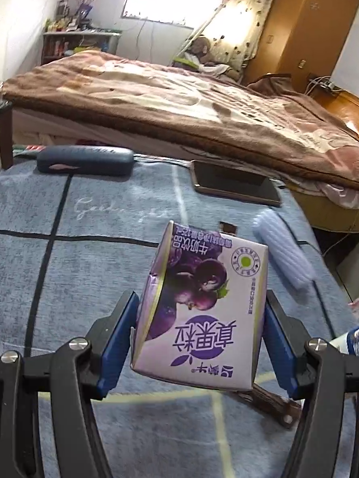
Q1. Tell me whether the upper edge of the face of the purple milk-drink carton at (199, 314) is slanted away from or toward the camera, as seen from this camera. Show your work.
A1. Normal (right, down, forward): x=0.09, y=-0.44, z=-0.89
Result: Away from the camera.

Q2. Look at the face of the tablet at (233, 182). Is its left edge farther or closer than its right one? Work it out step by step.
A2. Normal (right, down, forward): x=0.25, y=-0.63, z=-0.74
Result: Closer.

